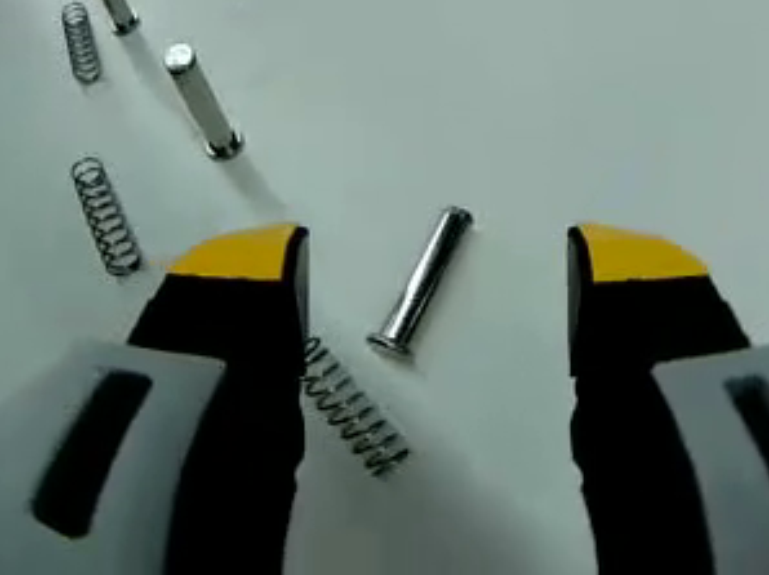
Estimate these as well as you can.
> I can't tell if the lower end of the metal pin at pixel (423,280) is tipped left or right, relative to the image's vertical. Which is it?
Left.
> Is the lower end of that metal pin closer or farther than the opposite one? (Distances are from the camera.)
Closer.
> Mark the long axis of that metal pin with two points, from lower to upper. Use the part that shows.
(387,352) and (459,207)
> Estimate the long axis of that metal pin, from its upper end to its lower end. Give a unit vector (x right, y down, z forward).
x=-0.44, y=0.84, z=-0.31
